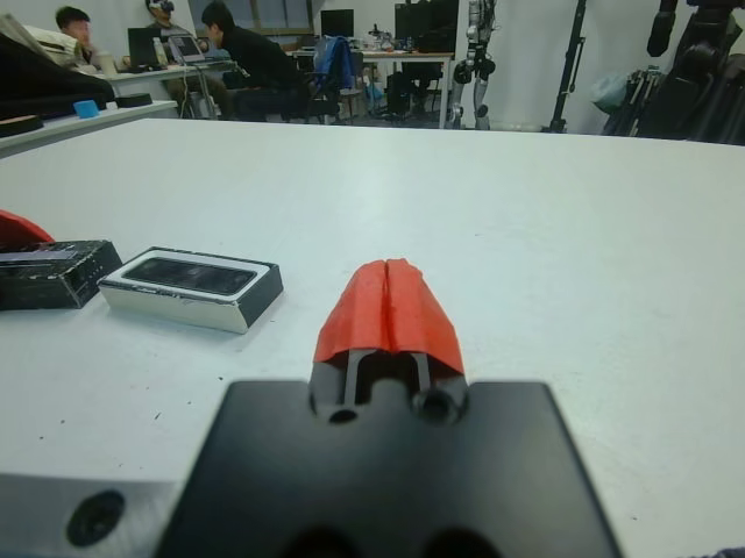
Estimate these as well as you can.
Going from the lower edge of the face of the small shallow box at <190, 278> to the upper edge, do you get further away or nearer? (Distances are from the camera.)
further away

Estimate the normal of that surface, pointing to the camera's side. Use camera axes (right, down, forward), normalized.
[-0.04, -0.84, -0.54]

